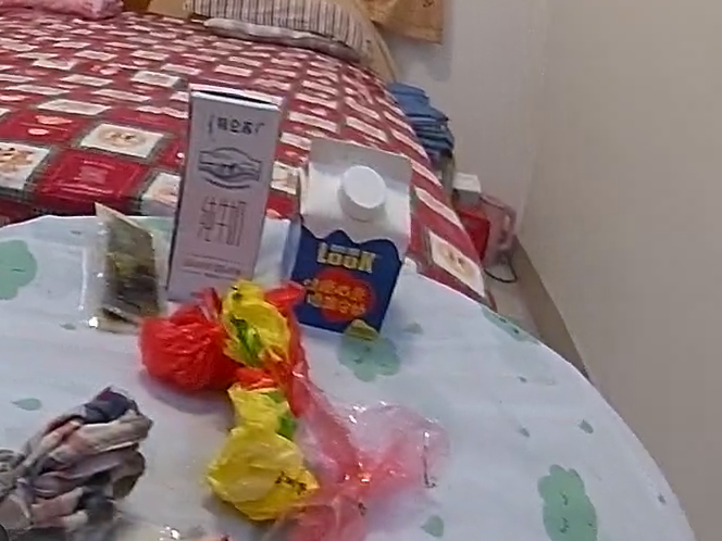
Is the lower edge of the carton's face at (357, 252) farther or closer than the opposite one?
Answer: farther
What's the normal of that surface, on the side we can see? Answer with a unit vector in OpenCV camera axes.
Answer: (0.12, 0.52, -0.84)
